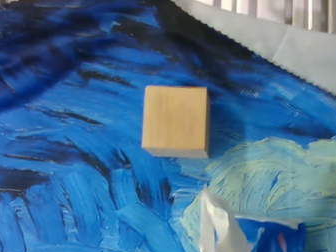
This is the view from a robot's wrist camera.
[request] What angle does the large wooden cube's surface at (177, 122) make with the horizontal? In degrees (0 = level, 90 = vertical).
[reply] 0 degrees
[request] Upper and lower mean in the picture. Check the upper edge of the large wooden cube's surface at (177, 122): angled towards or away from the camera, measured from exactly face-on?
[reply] Away
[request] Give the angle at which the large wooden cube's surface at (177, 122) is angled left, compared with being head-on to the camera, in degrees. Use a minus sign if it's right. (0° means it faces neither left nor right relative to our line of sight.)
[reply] 7
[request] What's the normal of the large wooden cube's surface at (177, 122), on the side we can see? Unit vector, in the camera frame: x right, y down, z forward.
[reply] (-0.14, -0.21, -0.97)
